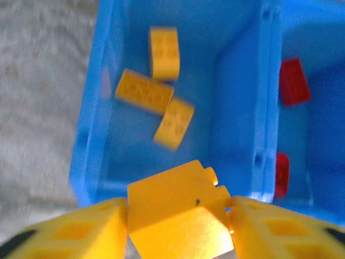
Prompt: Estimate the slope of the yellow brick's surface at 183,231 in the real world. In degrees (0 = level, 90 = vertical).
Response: 25 degrees.

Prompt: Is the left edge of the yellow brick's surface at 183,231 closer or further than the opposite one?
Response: Closer.

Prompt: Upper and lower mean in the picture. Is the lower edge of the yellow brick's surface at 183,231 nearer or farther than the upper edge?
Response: Farther.

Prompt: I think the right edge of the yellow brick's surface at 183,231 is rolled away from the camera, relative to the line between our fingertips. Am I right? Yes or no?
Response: Yes.

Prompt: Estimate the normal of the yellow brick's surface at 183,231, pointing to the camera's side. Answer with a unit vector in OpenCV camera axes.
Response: (0.15, 0.32, -0.94)

